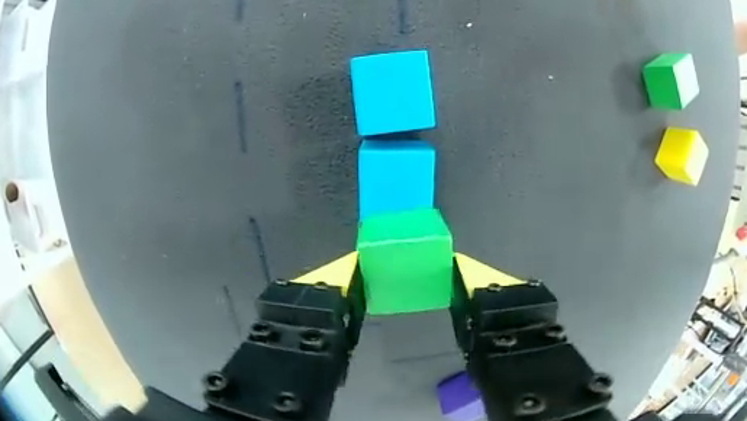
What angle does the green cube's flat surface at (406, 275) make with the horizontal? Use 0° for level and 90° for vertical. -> 3 degrees
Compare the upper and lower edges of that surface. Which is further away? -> Lower
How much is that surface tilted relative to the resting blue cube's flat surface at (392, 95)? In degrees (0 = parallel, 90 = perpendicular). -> 1 degree
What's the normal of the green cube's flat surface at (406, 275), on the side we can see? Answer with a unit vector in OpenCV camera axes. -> x=-0.04, y=0.31, z=-0.95
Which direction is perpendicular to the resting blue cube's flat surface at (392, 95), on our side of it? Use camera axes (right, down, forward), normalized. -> x=-0.02, y=0.31, z=-0.95
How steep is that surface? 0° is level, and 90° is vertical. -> 2 degrees
